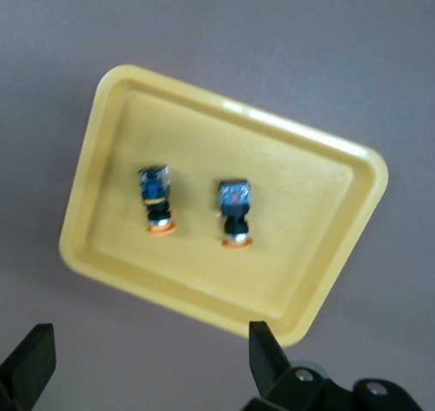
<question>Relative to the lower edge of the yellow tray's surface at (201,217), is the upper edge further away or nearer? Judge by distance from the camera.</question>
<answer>nearer</answer>
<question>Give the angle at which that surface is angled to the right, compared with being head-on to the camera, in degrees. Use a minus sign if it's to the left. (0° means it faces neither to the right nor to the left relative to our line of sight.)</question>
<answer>-5</answer>
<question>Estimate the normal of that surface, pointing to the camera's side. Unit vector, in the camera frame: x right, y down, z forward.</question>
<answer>x=-0.03, y=0.26, z=-0.96</answer>
